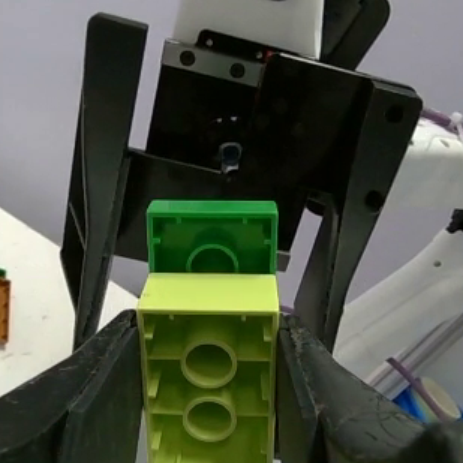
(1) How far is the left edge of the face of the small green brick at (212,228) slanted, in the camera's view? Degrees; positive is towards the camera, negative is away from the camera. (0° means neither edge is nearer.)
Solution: -4
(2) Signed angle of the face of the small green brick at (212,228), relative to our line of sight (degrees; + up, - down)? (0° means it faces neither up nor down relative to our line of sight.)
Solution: -23
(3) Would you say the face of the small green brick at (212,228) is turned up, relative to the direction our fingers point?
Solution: yes
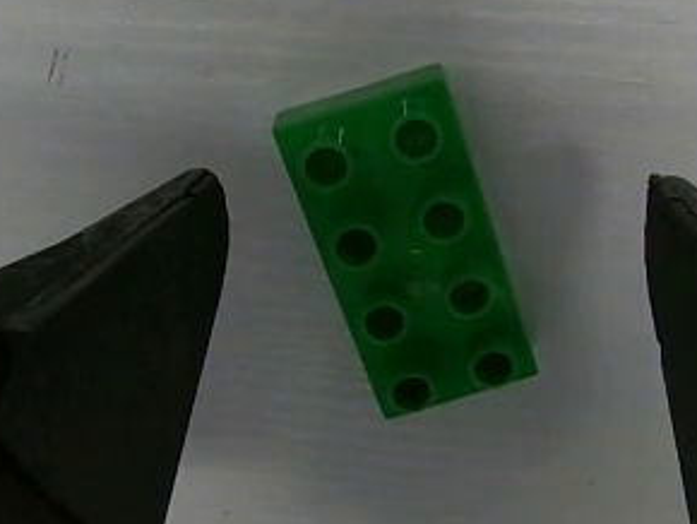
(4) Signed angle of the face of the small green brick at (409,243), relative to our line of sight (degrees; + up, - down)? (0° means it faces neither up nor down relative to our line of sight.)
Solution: -26
